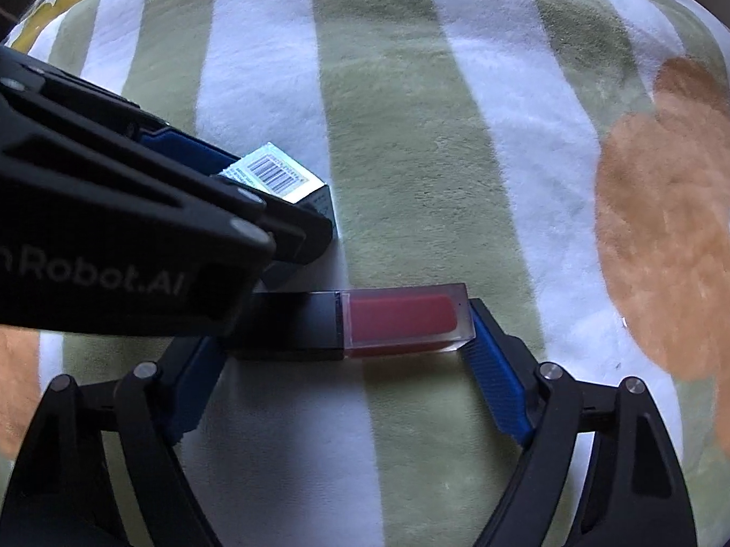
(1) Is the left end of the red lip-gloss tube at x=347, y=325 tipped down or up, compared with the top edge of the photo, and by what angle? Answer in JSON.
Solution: {"direction": "down", "degrees": 3}
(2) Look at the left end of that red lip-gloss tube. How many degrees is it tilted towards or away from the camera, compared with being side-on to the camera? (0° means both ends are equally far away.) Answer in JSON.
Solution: {"direction": "towards", "degrees": 2}
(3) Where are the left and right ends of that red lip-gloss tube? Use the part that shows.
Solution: x=222, y=327 and x=472, y=313
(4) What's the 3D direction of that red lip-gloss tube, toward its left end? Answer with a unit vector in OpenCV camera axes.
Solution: x=-0.99, y=0.05, z=-0.10
